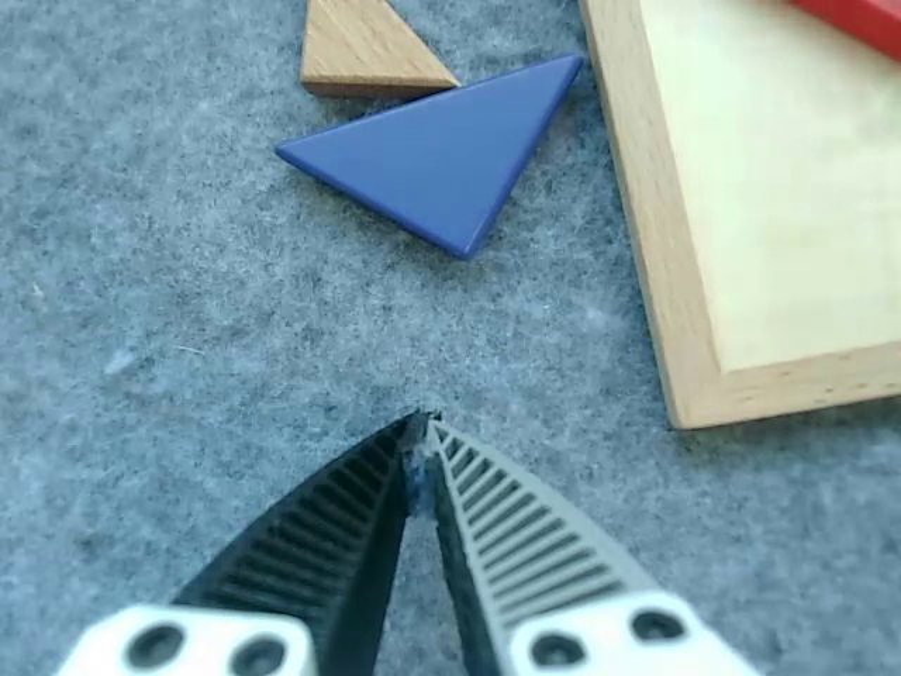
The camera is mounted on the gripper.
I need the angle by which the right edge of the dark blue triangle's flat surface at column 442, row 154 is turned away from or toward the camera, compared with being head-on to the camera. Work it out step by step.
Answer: Normal (right, down, forward): [-0.10, -0.06, -0.99]
Result: Toward by 7 degrees.
